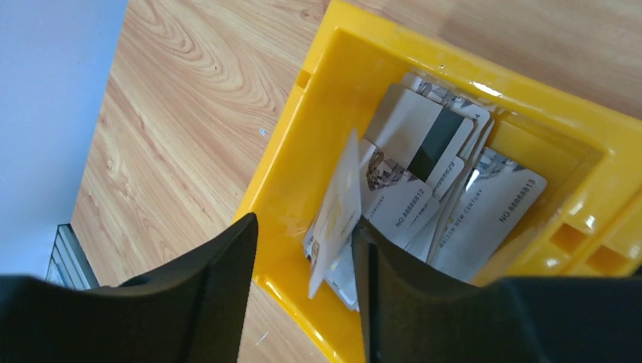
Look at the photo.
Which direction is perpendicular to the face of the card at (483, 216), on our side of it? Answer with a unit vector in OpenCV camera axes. [-0.51, 0.01, -0.86]
